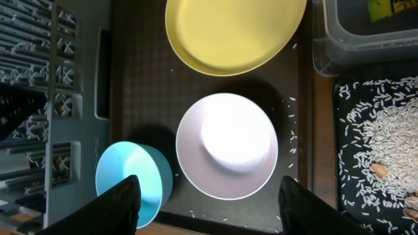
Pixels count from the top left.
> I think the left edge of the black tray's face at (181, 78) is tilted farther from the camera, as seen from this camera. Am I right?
Yes.
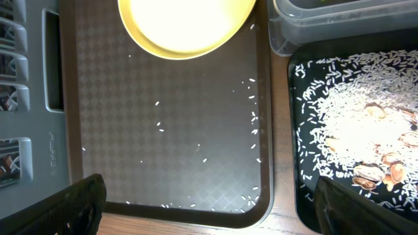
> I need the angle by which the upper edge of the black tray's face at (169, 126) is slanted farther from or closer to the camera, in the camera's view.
Closer by 5°.
